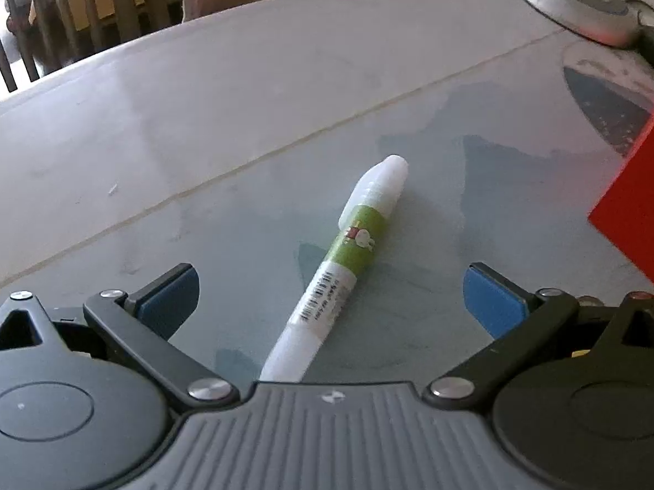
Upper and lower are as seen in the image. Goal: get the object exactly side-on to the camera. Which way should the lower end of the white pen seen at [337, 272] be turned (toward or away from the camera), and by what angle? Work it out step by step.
Ends: lower [277, 387]; upper [394, 154]
Axis, upper to lower (right, down, forward): x=-0.42, y=0.79, z=-0.44
Result: Turn it 26 deg away from the camera.
